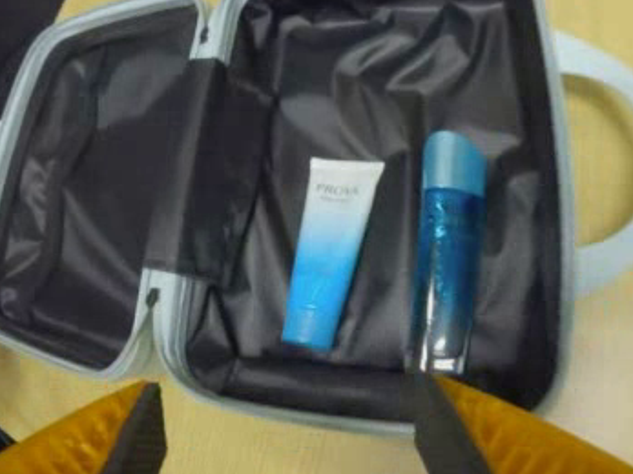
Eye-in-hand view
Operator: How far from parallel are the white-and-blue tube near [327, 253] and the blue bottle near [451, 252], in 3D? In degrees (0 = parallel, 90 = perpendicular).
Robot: 14°.
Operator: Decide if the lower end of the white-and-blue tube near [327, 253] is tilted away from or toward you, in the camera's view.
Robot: Toward me.
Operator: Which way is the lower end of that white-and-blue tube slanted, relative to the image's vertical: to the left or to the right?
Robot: To the left.
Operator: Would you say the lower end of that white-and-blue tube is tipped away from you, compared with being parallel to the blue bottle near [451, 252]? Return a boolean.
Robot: False
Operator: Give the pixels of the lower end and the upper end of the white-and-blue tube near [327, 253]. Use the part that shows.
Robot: [302, 350] and [349, 156]
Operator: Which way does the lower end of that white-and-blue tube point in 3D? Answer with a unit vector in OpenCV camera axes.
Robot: (-0.20, 0.94, -0.29)
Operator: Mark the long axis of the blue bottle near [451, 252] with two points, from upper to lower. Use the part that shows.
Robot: [457, 130] and [438, 373]
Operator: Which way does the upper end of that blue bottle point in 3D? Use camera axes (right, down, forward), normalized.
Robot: (0.10, -0.99, 0.09)
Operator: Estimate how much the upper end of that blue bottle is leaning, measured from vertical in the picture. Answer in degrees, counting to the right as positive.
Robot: 5
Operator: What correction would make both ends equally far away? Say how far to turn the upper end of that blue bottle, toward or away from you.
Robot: Turn it toward me by 4°.
